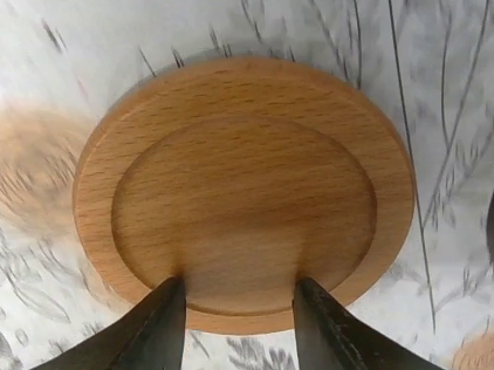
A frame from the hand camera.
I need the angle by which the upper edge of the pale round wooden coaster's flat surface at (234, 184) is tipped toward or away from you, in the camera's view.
37° toward
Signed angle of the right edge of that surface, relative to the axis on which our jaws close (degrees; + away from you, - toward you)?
1
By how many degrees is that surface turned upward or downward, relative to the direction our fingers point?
9° up
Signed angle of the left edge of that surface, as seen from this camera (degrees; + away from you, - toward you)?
0
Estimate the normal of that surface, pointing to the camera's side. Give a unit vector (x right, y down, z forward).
[0.02, 0.60, -0.80]
